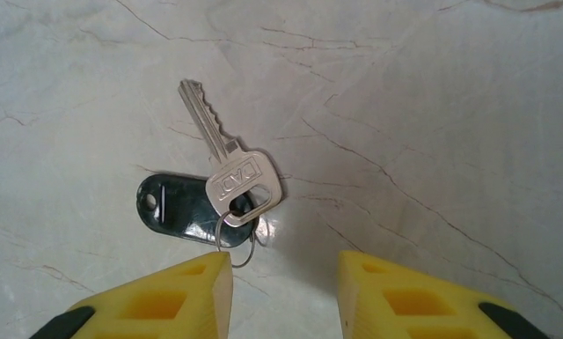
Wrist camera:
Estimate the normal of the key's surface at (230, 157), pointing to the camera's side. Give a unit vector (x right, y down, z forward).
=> (-0.34, 0.14, -0.93)
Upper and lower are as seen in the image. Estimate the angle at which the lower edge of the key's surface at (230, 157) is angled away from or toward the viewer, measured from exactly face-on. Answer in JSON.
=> {"direction": "away", "degrees": 7}
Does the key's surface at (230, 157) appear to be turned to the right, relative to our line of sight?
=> No
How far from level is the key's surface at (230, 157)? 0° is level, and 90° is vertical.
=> 2 degrees
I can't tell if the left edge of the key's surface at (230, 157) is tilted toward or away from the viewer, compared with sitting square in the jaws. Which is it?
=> Away
